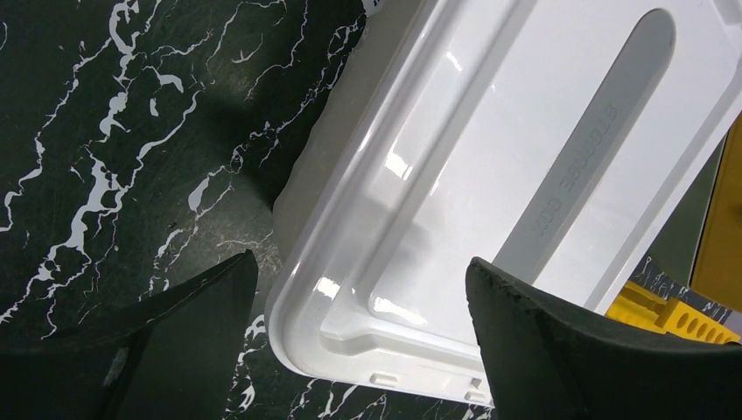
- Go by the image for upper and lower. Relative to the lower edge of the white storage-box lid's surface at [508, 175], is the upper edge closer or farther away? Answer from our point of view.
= Closer.
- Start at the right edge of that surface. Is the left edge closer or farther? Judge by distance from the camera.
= Closer.
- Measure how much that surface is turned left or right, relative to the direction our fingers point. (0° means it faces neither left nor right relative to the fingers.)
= 27° right.
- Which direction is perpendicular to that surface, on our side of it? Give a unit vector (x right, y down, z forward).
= [0.42, 0.31, -0.86]
